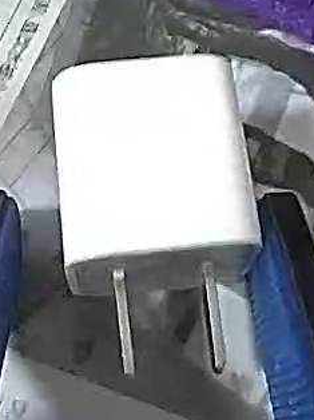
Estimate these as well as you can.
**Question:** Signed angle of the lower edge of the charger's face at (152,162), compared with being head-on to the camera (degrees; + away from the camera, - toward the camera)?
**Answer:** -22

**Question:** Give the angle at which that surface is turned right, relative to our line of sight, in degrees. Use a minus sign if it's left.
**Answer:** -1

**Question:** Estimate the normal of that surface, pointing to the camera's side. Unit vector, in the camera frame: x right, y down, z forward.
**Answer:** [-0.01, -0.31, -0.95]

